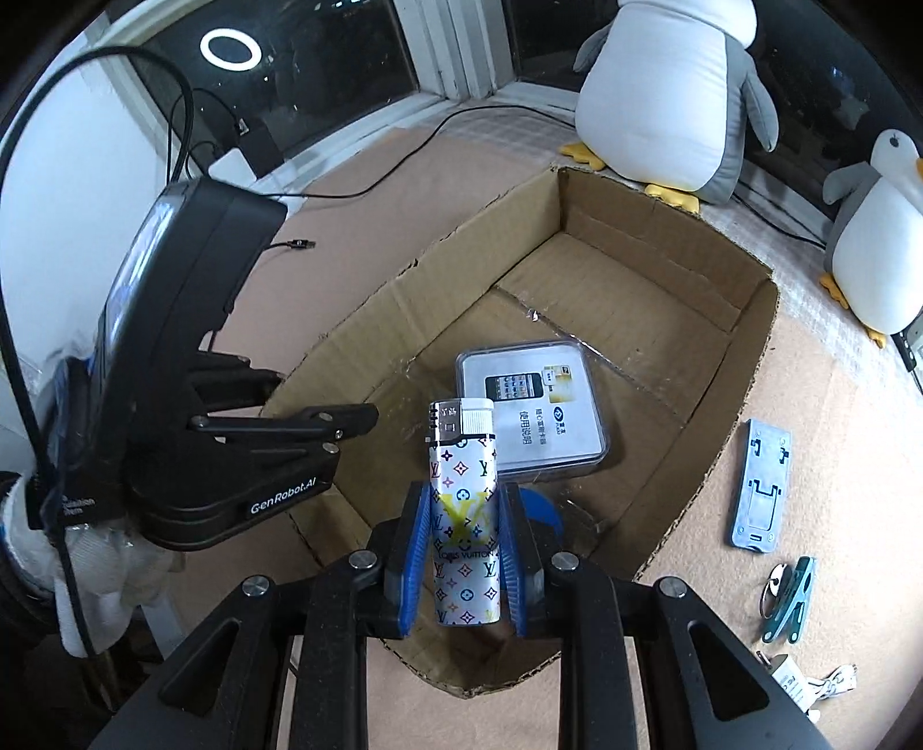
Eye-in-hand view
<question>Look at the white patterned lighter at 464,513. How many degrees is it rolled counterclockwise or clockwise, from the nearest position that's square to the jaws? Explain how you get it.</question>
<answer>Ends: upper 463,398; lower 464,626
Axis, lower to upper (right, down, forward): (0.00, -0.96, 0.26)
Fingers: (0.00, -0.18, 0.98)
Result: 0 deg</answer>
